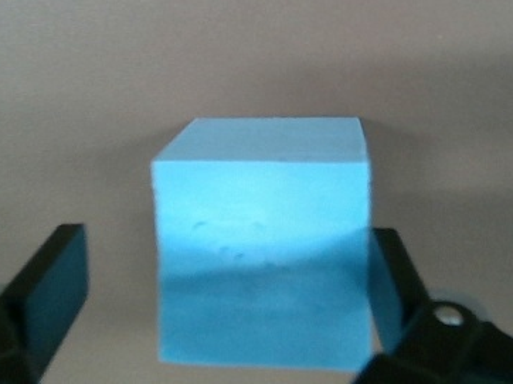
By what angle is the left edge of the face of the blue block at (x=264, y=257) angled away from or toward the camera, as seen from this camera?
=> away from the camera by 5°
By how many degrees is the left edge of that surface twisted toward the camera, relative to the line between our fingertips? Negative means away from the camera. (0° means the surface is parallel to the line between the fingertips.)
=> -5
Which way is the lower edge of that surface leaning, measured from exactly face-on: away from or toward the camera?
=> away from the camera
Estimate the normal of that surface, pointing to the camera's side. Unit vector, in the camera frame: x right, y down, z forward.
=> (-0.10, 0.30, -0.95)
